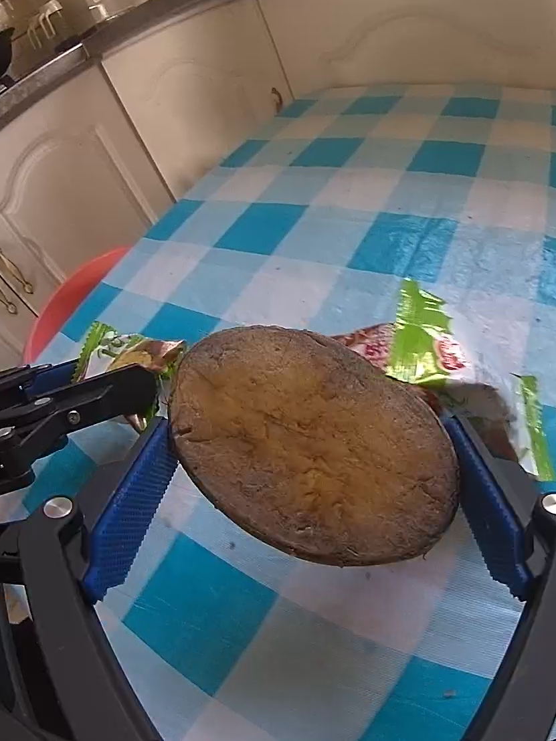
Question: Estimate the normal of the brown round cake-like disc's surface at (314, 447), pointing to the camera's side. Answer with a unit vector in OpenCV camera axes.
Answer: x=-0.11, y=-0.44, z=-0.89

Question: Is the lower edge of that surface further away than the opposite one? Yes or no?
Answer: No.

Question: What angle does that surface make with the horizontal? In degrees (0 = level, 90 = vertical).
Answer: 16 degrees.

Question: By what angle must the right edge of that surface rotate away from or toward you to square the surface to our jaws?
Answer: Turn it away from me by 2 degrees.

